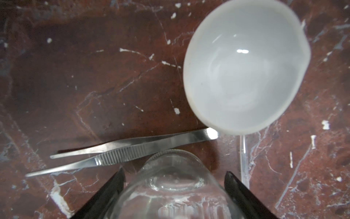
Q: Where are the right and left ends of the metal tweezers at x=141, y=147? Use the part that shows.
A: x=217, y=130 and x=25, y=173
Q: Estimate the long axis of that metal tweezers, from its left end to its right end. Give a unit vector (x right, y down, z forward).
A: x=0.97, y=-0.22, z=-0.06
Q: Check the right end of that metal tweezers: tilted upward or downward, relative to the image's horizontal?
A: Up.
